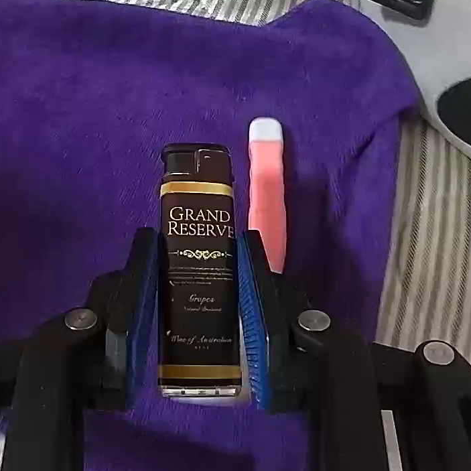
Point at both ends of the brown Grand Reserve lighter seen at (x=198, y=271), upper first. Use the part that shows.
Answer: (x=194, y=143) and (x=203, y=397)
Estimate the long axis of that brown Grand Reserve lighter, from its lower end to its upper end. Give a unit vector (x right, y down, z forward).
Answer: (-0.07, -0.96, 0.27)
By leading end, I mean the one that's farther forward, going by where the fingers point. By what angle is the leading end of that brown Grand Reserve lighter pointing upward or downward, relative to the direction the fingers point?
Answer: up by 46°
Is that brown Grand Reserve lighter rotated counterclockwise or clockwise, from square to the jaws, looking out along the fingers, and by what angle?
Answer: CCW by 3°
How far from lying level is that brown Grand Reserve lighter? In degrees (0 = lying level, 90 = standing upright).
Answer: 3°
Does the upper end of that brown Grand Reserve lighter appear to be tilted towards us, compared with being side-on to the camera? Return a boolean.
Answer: false
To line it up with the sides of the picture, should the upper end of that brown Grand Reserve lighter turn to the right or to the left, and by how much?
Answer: turn it right by 2°
